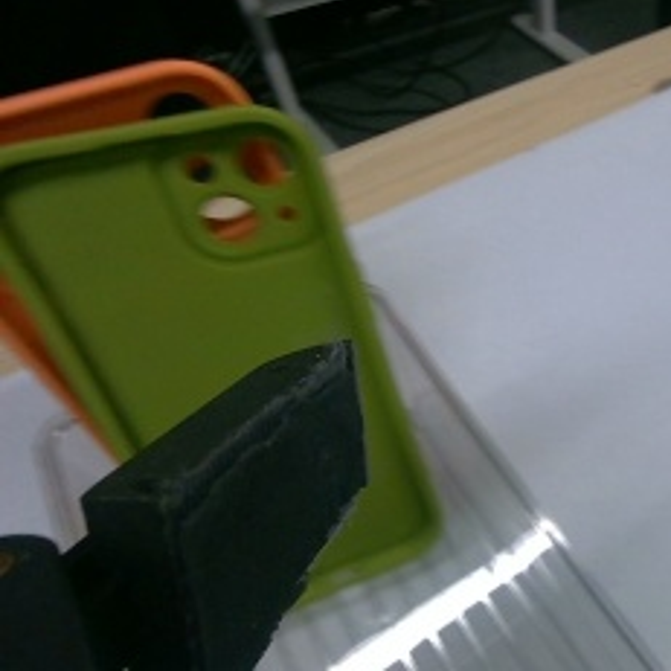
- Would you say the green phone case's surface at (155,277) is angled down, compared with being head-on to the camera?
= Yes.
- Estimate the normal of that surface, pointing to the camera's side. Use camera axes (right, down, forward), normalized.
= (0.04, 0.42, -0.91)
